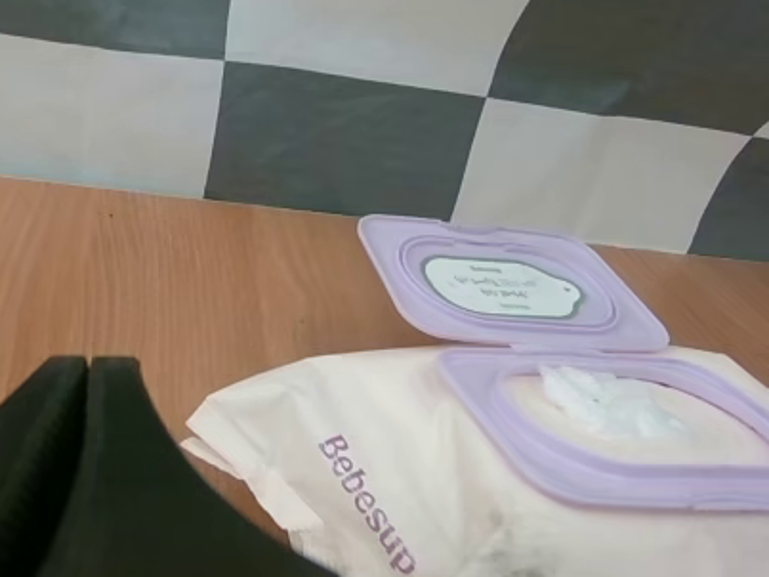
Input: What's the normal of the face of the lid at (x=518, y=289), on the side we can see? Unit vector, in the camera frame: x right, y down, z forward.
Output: x=0.34, y=-0.73, z=-0.58
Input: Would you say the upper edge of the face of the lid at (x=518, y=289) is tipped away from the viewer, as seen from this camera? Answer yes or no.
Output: yes
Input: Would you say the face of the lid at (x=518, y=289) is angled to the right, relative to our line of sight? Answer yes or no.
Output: yes
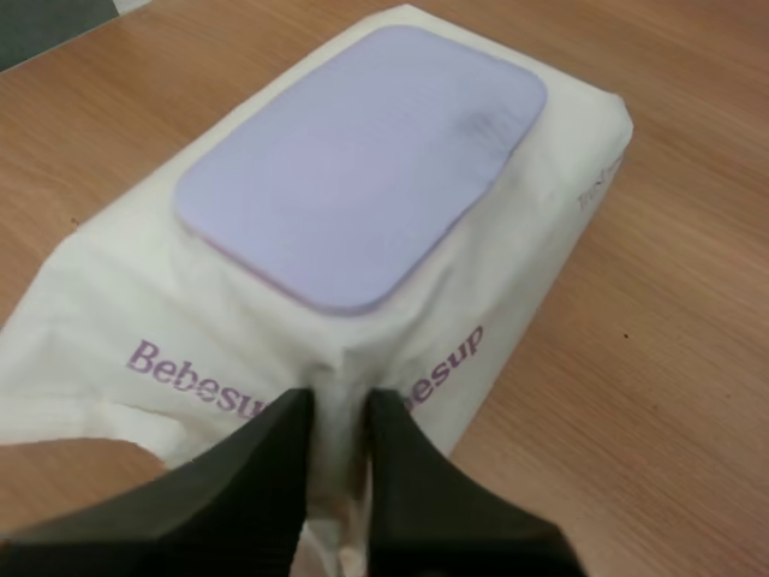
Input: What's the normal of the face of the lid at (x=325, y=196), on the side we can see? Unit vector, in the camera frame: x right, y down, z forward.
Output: x=0.08, y=-0.41, z=-0.91
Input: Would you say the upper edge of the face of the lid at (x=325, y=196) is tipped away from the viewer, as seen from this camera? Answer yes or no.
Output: yes
